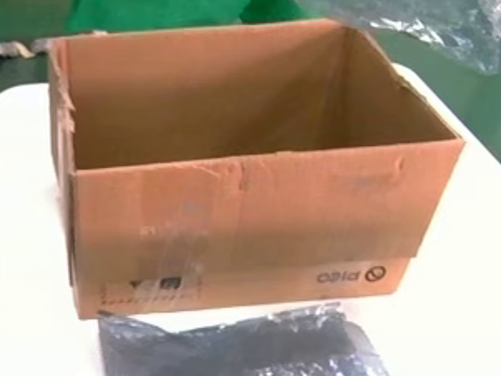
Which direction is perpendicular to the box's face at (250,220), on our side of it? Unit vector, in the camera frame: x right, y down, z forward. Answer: x=0.28, y=0.59, z=-0.76
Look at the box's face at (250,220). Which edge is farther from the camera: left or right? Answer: right
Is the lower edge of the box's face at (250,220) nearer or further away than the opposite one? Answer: further away
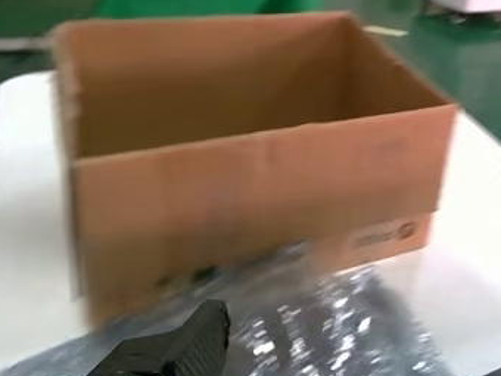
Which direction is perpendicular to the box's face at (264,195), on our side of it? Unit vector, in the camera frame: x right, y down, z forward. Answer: x=0.30, y=0.59, z=-0.75
